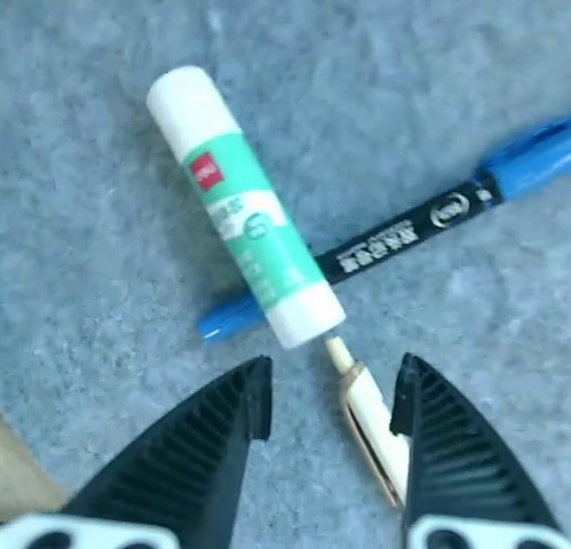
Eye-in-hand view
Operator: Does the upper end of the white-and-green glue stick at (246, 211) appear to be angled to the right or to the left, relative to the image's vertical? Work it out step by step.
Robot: Ends: upper (170, 71); lower (314, 338)
Result: left
